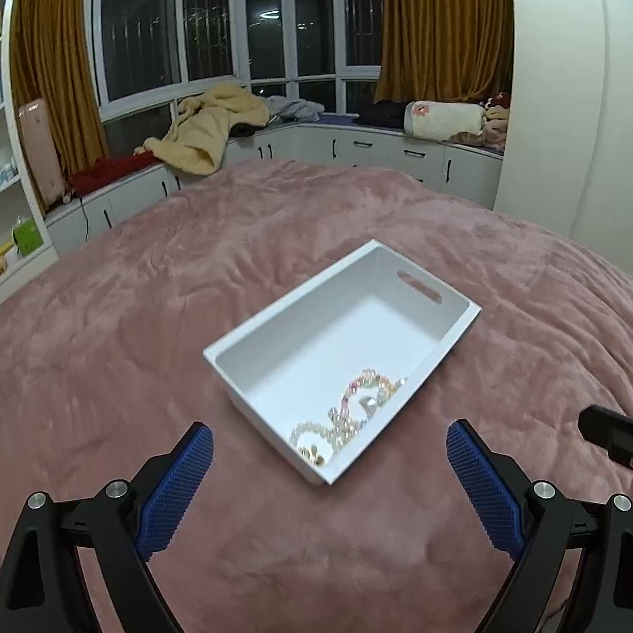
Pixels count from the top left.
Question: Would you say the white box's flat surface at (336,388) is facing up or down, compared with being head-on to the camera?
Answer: Up

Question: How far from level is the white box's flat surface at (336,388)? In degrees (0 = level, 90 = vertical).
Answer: 5°

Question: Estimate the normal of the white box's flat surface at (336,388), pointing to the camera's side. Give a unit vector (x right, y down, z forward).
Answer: (-0.01, -0.68, -0.73)

